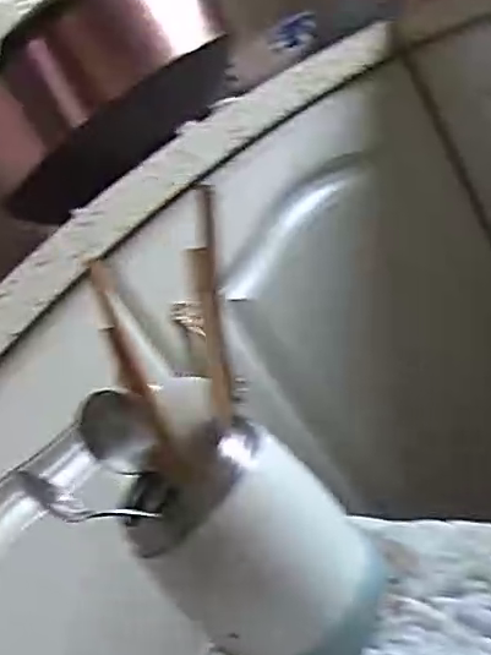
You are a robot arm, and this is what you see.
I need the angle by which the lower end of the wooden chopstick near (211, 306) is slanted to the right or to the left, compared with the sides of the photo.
6° right

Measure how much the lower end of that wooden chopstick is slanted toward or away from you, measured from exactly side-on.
1° away

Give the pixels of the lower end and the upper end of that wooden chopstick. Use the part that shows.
(227, 426) and (202, 184)

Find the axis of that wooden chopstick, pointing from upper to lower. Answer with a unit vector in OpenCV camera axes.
(0.15, 0.99, 0.05)

